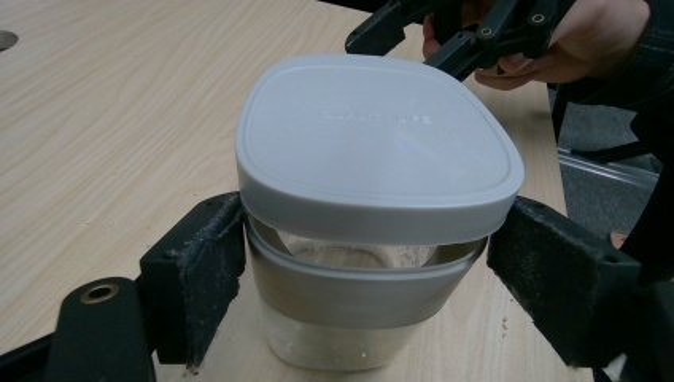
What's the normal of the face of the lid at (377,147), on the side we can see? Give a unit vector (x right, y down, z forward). x=0.09, y=-0.70, z=-0.71
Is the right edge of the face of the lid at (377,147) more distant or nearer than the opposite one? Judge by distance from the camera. more distant
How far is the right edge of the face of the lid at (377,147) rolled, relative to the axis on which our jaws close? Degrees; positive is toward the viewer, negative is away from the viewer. -5
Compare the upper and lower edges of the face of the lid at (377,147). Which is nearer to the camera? lower
